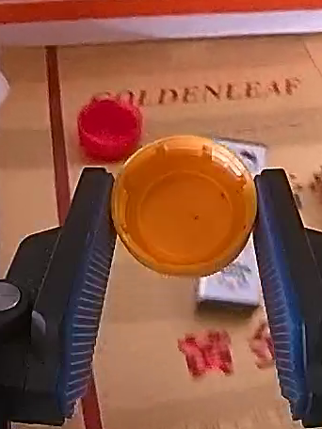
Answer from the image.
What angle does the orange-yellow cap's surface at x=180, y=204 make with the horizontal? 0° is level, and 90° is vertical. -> 24°
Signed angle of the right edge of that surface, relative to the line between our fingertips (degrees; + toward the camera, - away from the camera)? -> -2
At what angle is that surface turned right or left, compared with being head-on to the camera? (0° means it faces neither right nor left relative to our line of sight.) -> 2° right
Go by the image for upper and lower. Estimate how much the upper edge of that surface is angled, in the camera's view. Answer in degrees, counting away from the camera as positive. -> 8
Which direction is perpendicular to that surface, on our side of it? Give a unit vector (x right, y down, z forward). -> x=0.00, y=-0.12, z=-0.99
